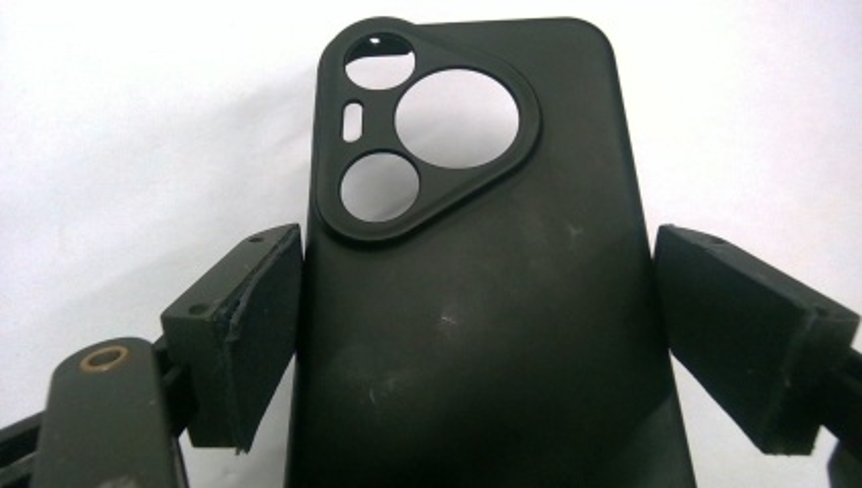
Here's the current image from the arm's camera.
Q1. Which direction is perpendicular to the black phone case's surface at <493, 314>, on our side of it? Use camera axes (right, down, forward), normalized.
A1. (-0.04, -0.26, -0.96)

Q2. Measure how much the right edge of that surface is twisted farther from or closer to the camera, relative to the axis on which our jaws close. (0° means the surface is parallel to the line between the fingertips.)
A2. Closer by 2°.

